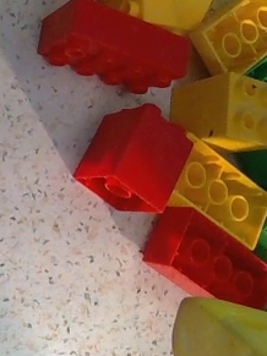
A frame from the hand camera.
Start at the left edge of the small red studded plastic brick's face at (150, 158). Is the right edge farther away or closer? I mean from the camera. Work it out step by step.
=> Normal (right, down, forward): [0.63, -0.04, -0.78]
Result: Farther away.
